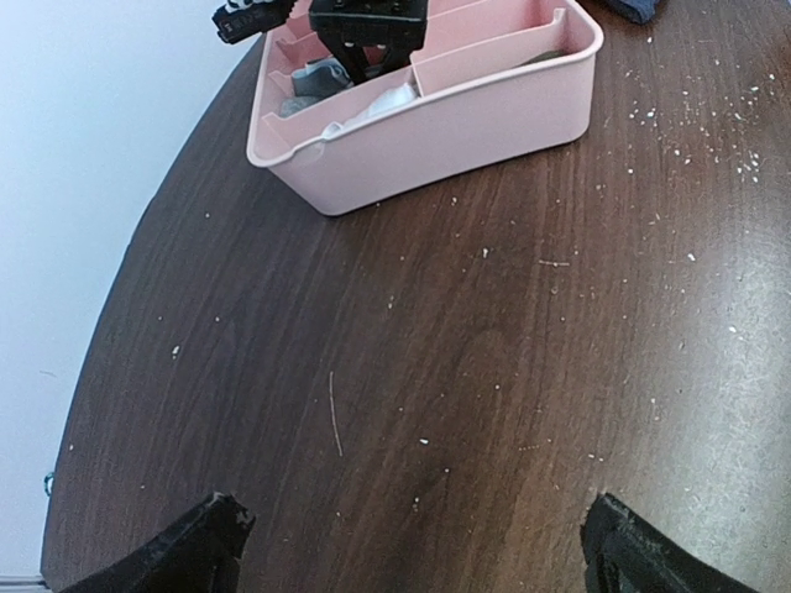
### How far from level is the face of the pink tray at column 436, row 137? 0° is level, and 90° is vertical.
85 degrees

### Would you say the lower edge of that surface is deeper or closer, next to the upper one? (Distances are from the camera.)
deeper

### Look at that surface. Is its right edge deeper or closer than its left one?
deeper

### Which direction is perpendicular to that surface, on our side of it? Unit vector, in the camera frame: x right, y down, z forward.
x=0.17, y=0.92, z=-0.37

